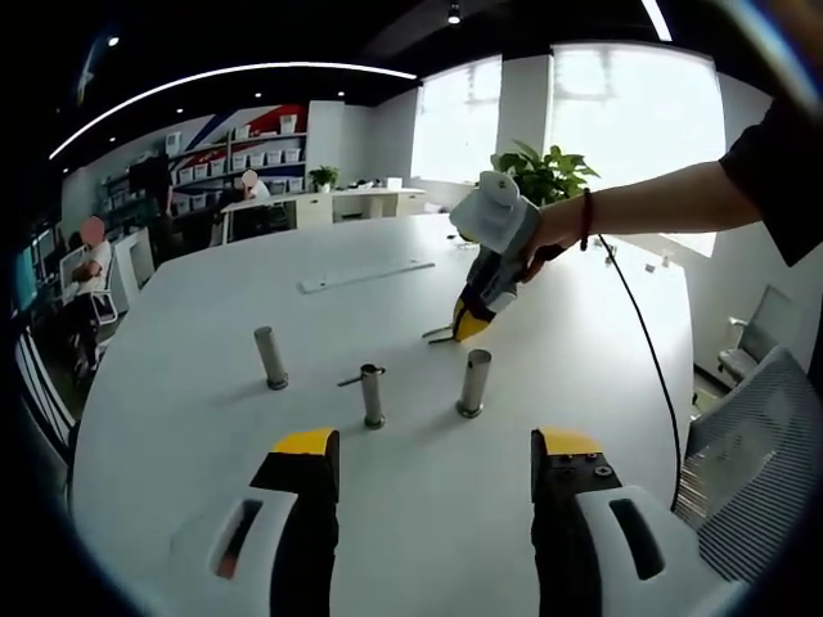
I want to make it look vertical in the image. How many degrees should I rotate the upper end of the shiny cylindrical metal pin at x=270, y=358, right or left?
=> turn it right by 17 deg
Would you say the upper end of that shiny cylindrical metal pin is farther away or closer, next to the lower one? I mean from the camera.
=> closer
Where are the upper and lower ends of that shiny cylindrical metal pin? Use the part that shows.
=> x=262, y=327 and x=280, y=388
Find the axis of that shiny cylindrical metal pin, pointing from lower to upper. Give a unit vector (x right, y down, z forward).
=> (0.04, -0.89, -0.45)
